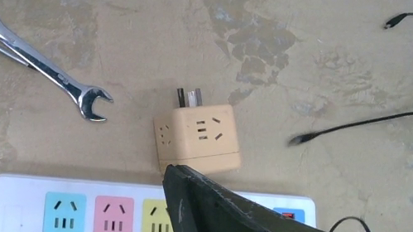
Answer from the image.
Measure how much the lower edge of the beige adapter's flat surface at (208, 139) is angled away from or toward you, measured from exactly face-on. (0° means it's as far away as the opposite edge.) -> 5° toward me
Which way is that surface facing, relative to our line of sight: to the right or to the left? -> to the right
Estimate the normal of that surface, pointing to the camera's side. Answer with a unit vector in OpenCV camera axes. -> (0.47, -0.13, -0.87)
